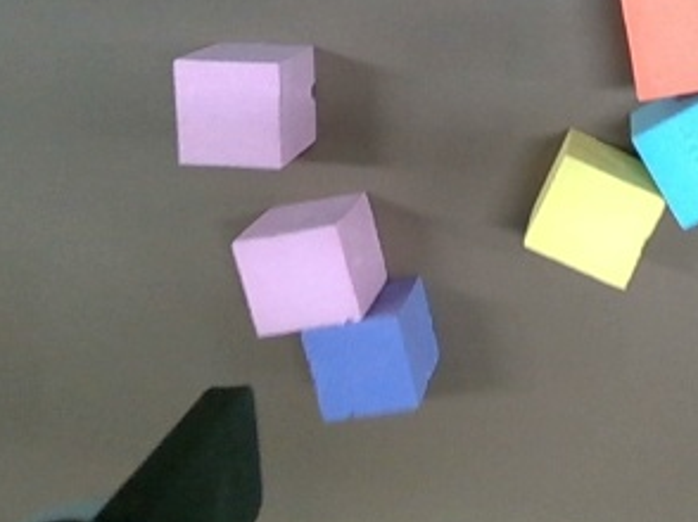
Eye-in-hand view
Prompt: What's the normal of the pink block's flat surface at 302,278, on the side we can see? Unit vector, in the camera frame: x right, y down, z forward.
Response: (-0.28, 0.36, -0.89)

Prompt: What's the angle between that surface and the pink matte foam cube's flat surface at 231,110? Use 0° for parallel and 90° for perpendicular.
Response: 1°.

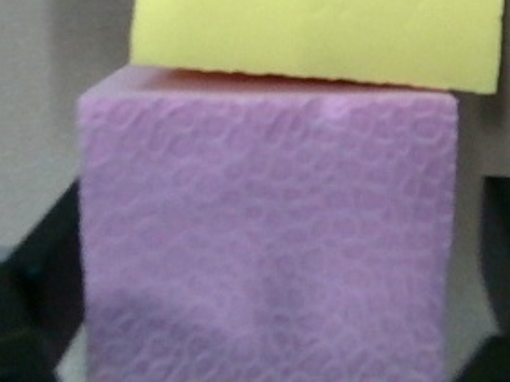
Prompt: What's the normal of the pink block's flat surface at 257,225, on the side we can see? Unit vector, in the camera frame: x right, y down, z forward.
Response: (-0.05, 0.36, -0.93)

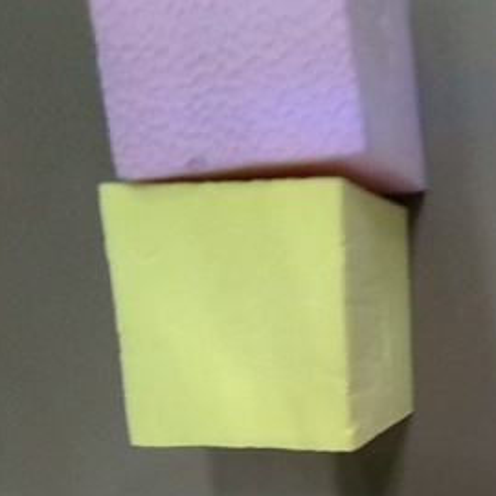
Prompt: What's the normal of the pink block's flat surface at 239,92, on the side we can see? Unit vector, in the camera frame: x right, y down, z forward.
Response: (-0.46, -0.02, -0.89)

